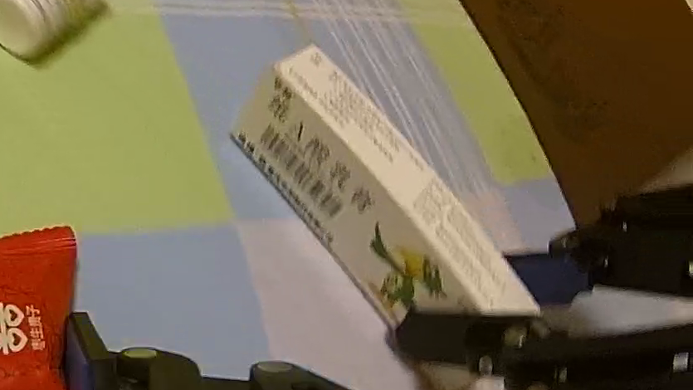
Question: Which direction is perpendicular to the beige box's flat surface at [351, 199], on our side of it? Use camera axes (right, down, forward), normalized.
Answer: [-0.50, 0.40, -0.77]

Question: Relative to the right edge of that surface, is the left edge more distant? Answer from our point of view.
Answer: yes

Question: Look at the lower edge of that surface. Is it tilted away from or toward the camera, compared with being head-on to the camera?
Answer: away

